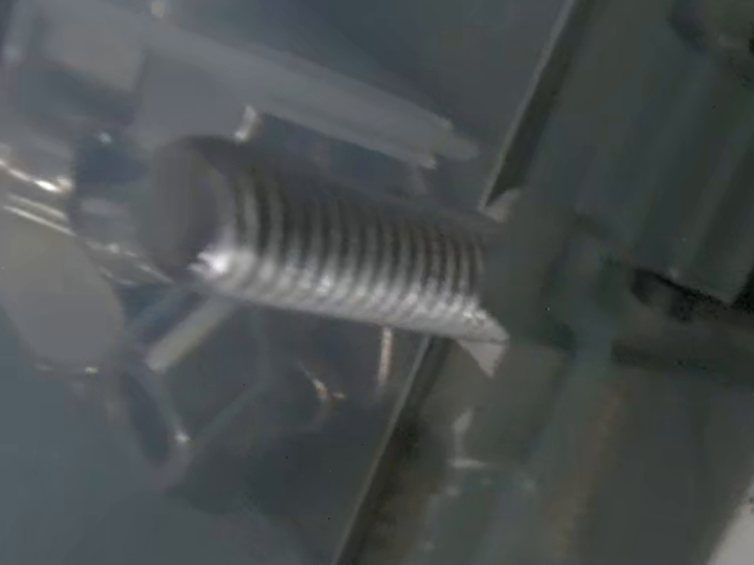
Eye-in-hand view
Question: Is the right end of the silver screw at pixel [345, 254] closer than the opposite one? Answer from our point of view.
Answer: no

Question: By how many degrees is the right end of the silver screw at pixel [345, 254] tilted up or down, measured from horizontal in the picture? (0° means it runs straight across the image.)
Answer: down by 15 deg

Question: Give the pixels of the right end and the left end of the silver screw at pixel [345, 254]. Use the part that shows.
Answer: [512, 299] and [145, 201]

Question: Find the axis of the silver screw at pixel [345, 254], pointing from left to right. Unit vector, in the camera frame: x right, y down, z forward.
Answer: x=0.82, y=0.17, z=0.55

